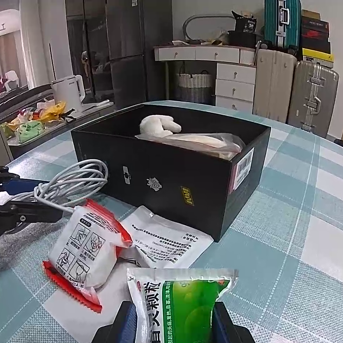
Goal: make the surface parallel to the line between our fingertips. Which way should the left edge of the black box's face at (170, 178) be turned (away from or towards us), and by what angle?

Turn it 34 deg towards us

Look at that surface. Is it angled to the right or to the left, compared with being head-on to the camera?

Left

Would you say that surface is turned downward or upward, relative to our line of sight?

Down

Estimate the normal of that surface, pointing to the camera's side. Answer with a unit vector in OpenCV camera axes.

[-0.56, 0.40, -0.72]

